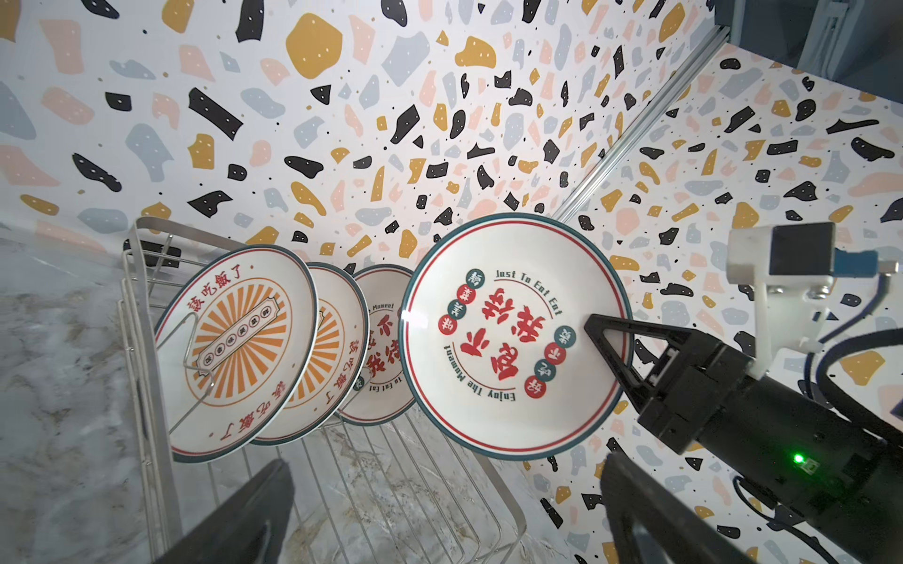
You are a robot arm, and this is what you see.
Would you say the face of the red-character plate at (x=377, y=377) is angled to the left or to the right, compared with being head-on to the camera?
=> left
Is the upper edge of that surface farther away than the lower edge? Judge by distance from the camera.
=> yes
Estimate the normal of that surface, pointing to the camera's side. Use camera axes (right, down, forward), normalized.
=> x=-0.14, y=-0.43, z=-0.89
